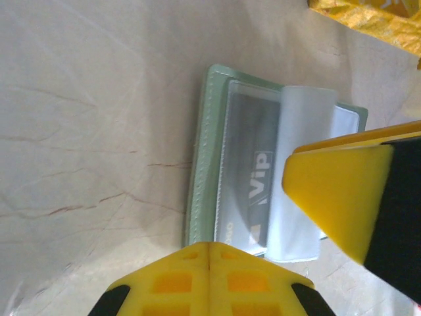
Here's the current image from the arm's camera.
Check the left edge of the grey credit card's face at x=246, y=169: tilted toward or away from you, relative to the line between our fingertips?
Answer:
Toward.
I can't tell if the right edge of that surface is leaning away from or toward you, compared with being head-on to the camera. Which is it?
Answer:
Away.
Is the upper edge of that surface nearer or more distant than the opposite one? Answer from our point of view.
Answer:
Nearer.
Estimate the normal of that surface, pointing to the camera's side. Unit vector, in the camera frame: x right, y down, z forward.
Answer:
[0.59, 0.14, -0.80]
